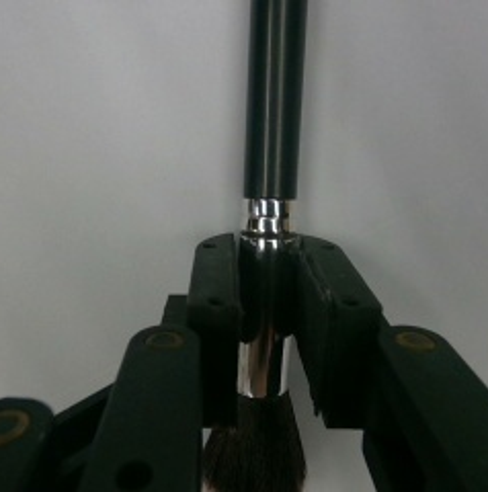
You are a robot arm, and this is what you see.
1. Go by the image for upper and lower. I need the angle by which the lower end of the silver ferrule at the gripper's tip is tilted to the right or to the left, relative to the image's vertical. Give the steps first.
Ends: lower (264, 397); upper (268, 200)
Result: 1 degree left
